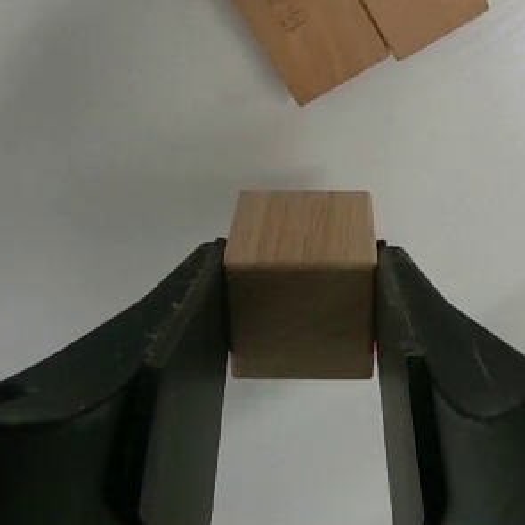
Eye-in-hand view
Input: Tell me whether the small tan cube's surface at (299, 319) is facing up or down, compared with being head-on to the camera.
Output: Down
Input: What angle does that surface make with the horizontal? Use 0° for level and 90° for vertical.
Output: 4°
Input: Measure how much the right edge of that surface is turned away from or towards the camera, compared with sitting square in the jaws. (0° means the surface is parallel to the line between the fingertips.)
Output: Towards the camera by 1°
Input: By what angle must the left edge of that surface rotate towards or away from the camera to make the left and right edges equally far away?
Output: Turn it towards the camera by 4°
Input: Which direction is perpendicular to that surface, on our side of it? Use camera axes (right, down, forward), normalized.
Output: (-0.10, 0.57, -0.82)
